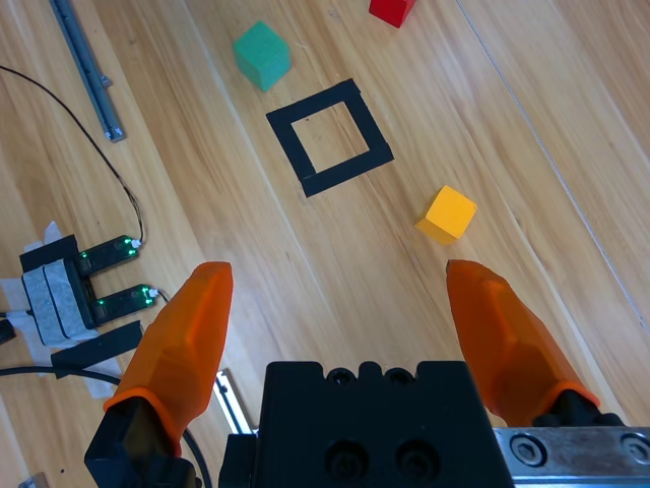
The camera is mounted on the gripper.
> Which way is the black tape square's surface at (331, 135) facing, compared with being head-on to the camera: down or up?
up
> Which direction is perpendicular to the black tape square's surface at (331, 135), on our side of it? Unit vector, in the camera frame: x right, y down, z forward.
[0.04, -0.16, -0.99]
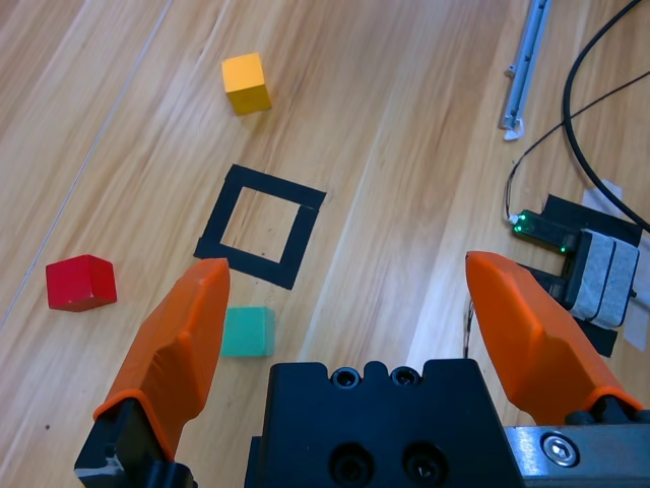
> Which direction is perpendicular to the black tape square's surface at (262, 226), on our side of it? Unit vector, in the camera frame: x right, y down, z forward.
[-0.06, -0.25, -0.97]
